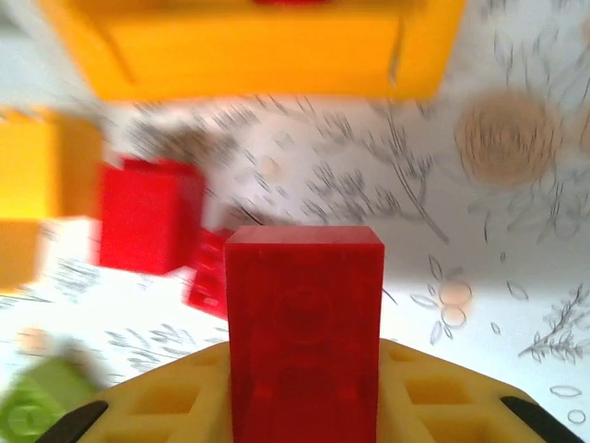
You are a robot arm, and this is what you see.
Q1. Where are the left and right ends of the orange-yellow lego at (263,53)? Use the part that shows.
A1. (53,57) and (457,51)

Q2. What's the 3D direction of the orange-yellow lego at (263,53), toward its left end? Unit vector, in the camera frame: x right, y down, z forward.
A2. x=-0.99, y=-0.04, z=0.11

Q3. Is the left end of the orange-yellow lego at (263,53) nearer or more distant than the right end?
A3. More distant.

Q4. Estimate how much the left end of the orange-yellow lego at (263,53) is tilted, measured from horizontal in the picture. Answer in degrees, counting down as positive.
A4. 1

